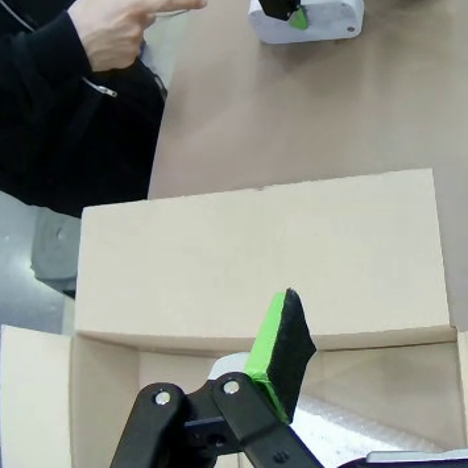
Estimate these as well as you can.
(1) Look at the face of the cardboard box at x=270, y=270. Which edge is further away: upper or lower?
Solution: The upper edge.
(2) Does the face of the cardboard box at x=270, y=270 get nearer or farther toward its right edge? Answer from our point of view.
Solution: Nearer.
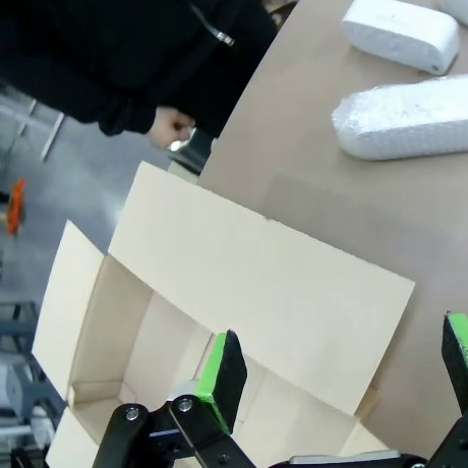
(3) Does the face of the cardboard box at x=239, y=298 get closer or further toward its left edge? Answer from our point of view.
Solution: Further.
